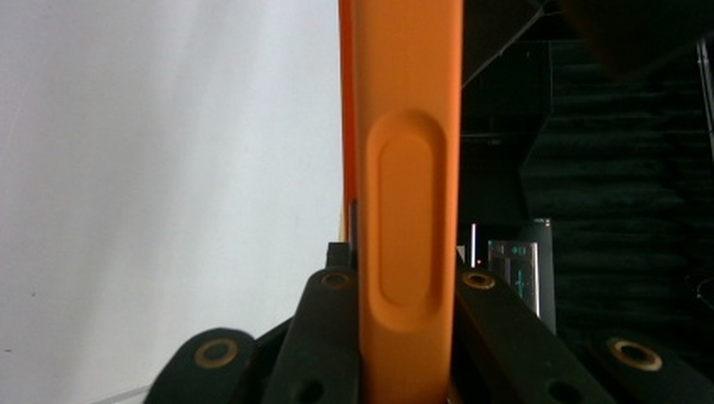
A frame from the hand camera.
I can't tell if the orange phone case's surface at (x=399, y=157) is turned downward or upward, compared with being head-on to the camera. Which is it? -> Downward
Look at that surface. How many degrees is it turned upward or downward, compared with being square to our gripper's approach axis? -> 1° upward
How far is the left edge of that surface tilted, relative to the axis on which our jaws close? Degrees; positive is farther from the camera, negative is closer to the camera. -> 1
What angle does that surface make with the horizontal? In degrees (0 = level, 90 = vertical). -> 76°
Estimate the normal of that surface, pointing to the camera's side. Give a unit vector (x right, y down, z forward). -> (-0.01, 0.30, -0.95)
